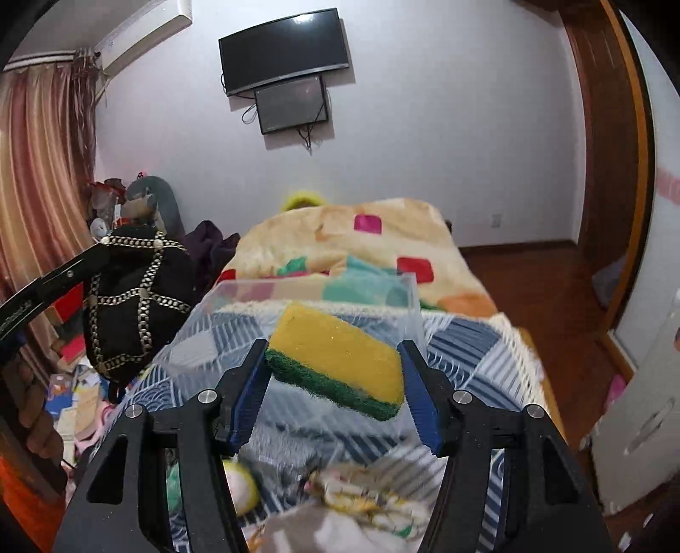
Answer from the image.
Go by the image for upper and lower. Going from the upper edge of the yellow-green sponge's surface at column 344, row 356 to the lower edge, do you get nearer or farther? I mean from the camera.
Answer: Nearer
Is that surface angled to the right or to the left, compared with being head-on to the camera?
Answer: To the right
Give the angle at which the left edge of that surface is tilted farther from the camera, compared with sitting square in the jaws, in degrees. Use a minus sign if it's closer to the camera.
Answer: -14
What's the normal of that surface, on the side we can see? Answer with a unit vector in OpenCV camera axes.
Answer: (0.26, -0.72, -0.65)
